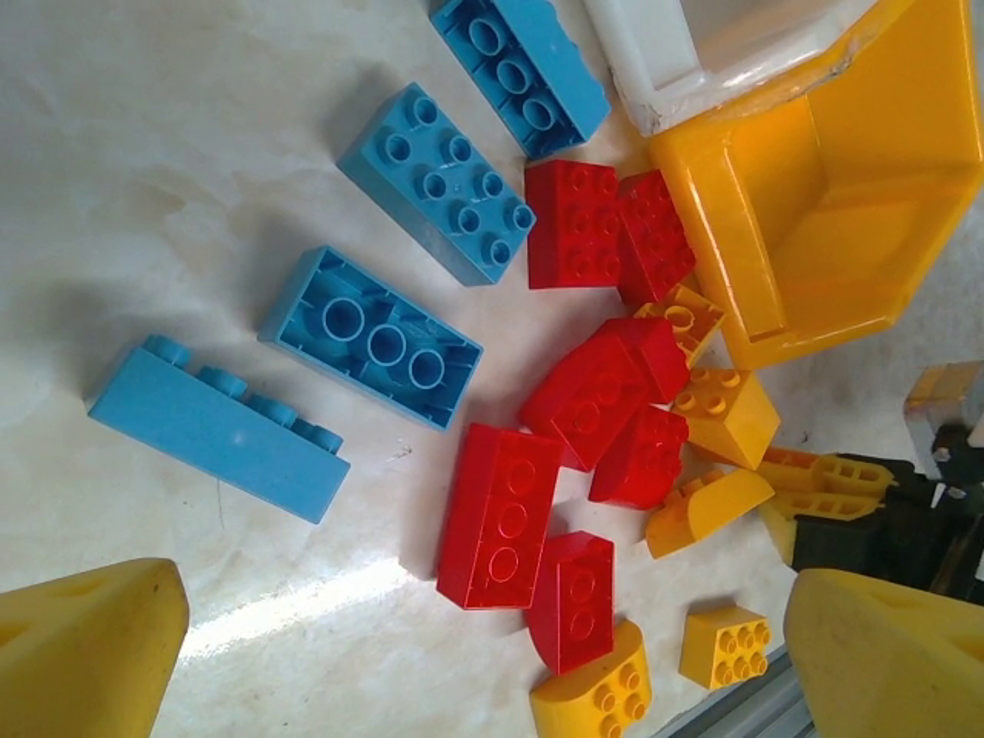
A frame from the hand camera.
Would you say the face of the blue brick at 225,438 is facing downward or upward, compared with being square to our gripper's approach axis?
Upward.
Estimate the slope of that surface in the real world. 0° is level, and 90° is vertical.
1 degree.
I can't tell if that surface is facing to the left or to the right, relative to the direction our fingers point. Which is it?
To the right.
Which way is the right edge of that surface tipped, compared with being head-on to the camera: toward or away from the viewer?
Away from the viewer.
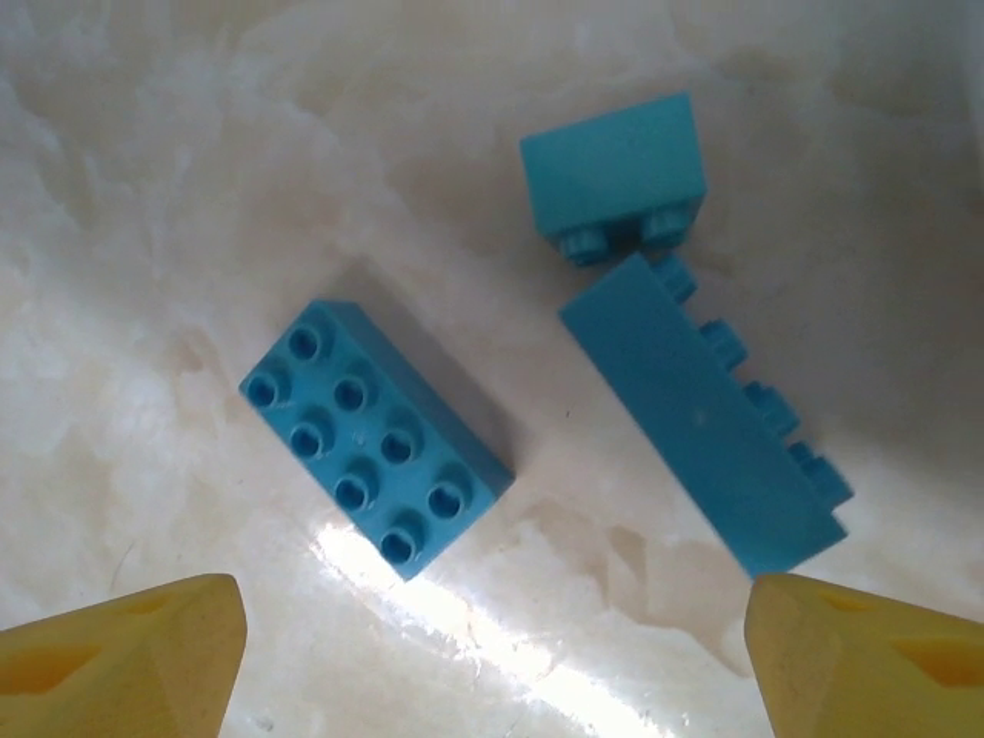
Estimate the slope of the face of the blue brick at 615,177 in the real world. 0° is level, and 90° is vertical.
1 degree.
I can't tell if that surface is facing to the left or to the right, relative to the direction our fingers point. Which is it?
To the left.
